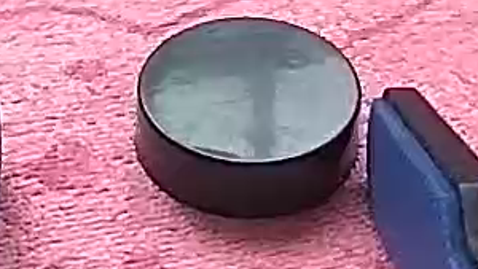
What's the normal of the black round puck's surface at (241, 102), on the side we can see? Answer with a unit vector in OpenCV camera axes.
x=0.02, y=-0.71, z=-0.70
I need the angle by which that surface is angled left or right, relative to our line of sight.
Right by 2°.
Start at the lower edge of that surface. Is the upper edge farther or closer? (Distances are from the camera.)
Farther.
